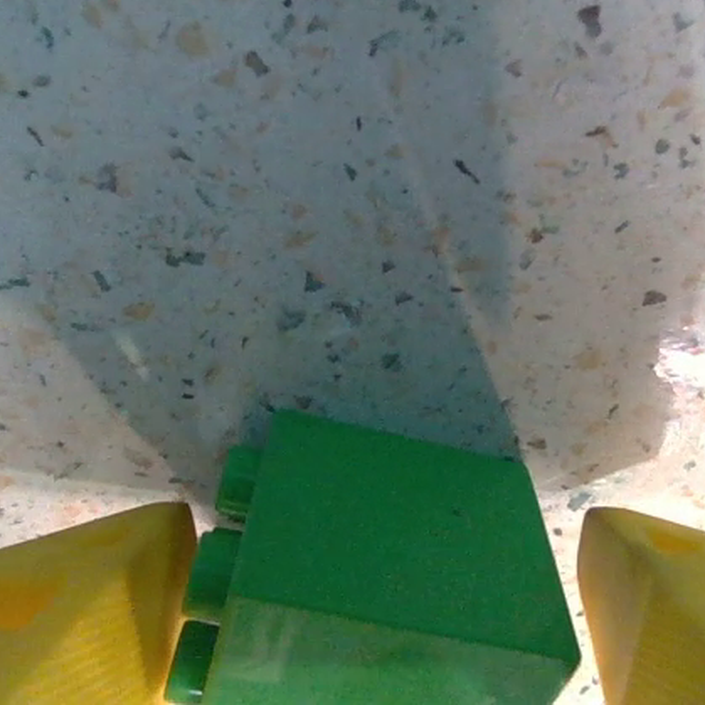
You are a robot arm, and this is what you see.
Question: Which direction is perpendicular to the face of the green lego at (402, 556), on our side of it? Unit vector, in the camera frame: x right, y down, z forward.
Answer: x=0.23, y=-0.79, z=-0.57

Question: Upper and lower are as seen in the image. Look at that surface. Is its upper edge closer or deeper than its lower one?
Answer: deeper

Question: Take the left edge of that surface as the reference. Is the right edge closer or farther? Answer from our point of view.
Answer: farther

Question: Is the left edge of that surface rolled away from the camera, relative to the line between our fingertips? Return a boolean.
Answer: false

